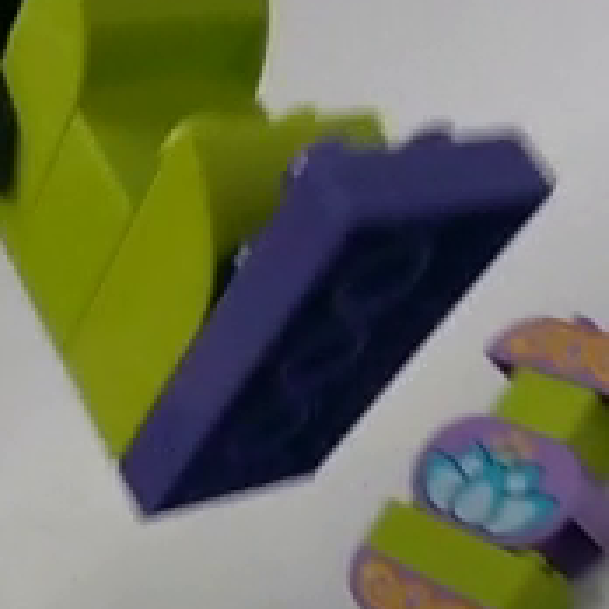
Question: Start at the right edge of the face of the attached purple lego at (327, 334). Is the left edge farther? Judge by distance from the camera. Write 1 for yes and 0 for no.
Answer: 0

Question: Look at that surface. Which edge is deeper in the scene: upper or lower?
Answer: Lower

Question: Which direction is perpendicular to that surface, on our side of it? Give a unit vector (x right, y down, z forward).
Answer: x=0.43, y=0.76, z=-0.49

